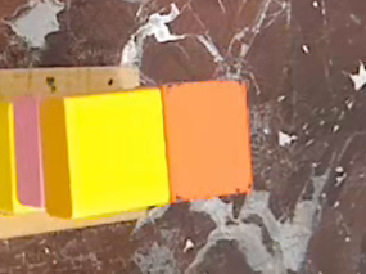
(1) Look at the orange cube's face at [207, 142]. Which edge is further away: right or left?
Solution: right
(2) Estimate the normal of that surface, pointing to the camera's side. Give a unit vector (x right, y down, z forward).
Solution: x=0.61, y=-0.01, z=-0.79
